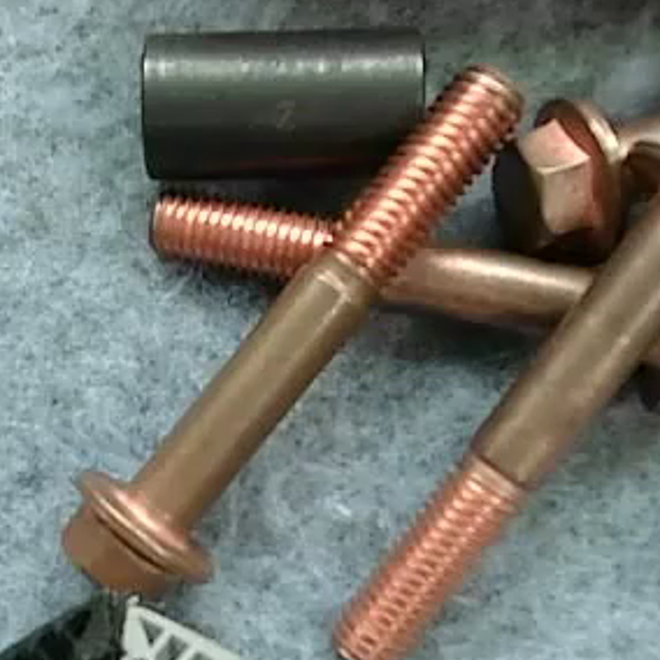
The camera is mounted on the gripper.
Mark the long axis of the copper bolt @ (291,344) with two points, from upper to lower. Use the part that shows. (502,76) and (101,584)
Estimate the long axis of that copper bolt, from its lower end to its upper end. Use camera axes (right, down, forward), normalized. (0.61, -0.78, 0.12)
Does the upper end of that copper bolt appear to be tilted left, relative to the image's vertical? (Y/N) N
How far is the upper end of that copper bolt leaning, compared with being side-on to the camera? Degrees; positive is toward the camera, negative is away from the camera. -5
